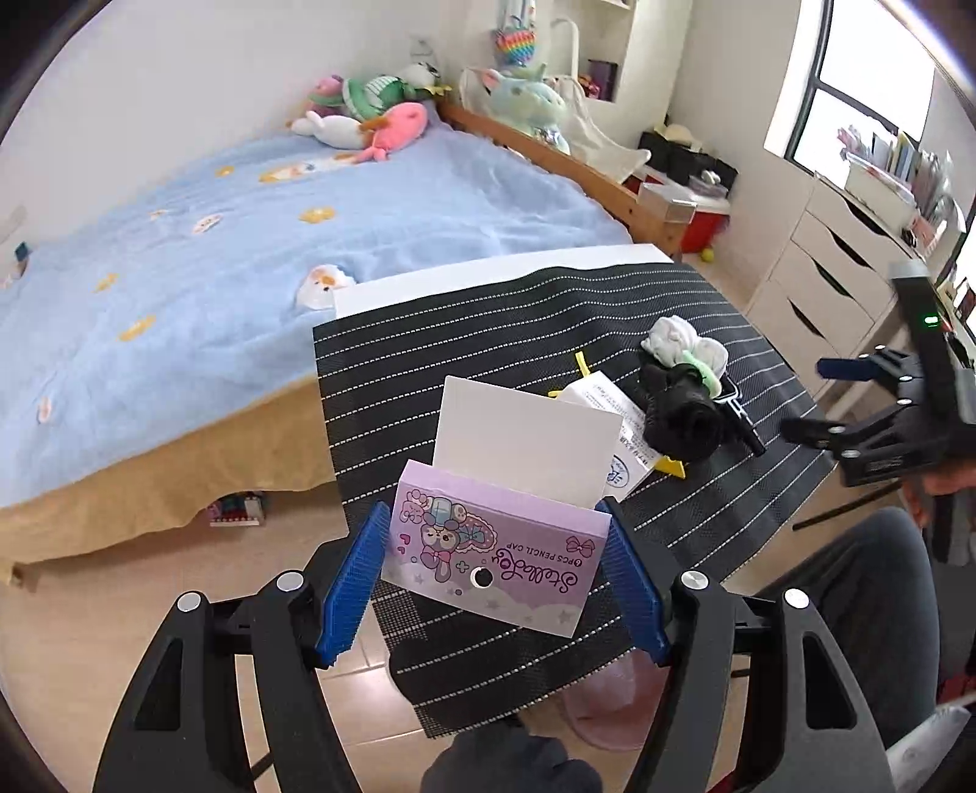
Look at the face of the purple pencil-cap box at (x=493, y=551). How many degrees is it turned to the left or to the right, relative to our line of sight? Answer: 10 degrees left
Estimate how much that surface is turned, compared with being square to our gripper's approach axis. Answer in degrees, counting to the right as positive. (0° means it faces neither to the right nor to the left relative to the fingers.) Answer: -11
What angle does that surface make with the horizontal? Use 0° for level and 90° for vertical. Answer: 34 degrees
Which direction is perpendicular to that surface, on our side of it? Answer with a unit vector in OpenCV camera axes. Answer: [-0.18, -0.11, -0.98]
